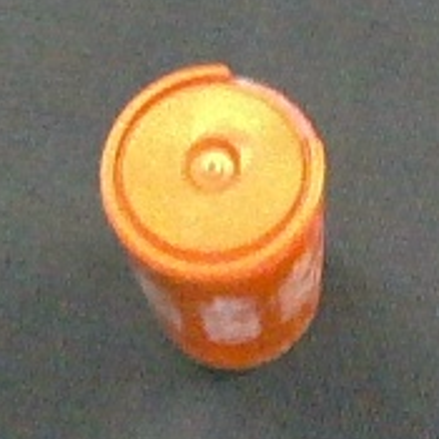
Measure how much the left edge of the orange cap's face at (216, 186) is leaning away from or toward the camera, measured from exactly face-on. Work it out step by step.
Normal (right, down, forward): [-0.06, -0.31, -0.95]
Result: 4° away from the camera.

